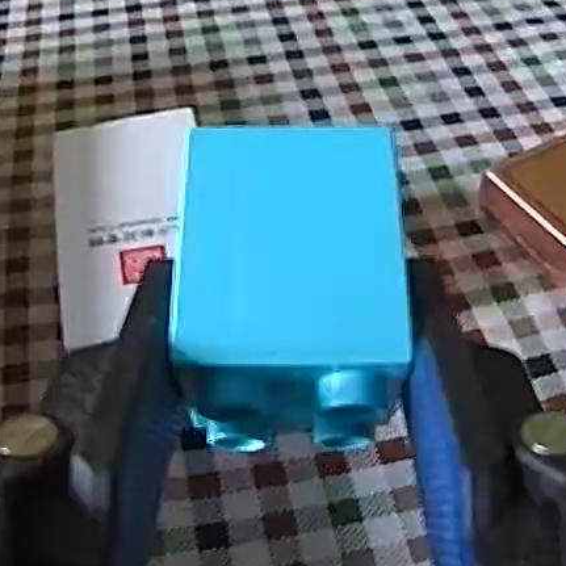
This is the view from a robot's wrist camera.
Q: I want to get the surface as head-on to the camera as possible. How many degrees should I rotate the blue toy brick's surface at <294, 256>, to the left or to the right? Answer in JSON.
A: {"turn": "right", "degrees": 1}
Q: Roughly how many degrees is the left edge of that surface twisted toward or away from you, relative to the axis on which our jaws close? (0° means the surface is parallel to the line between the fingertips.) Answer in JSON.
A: {"direction": "away", "degrees": 2}
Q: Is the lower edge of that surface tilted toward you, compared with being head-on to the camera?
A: Yes.
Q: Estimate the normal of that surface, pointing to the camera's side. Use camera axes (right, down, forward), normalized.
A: (-0.02, -0.42, -0.91)
